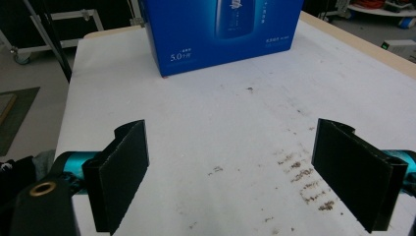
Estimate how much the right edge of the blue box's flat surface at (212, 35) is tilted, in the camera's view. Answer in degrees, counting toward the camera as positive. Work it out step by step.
Normal (right, down, forward): x=0.35, y=0.64, z=-0.68
Result: -23
